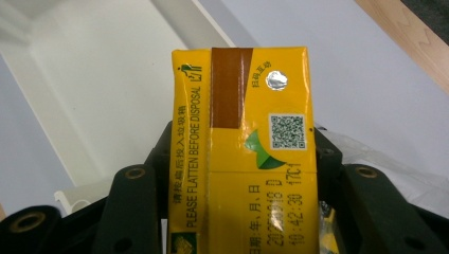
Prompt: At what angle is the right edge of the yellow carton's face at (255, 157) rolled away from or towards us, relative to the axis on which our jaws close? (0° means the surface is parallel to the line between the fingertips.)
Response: 2° towards us

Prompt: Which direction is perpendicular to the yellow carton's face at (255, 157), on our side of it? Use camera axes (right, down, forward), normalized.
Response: (-0.03, -0.16, -0.99)

